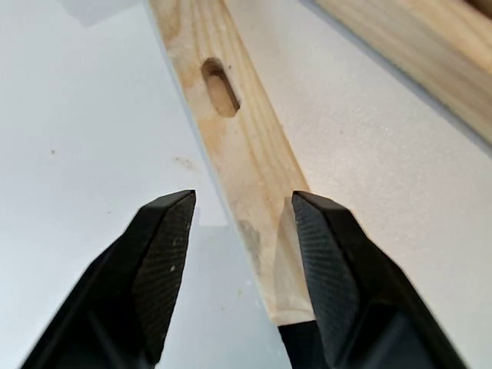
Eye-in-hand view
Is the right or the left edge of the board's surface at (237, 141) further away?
left

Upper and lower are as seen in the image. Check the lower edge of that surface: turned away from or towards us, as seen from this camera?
towards

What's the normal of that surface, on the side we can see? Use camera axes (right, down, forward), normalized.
[-0.12, -0.15, -0.98]

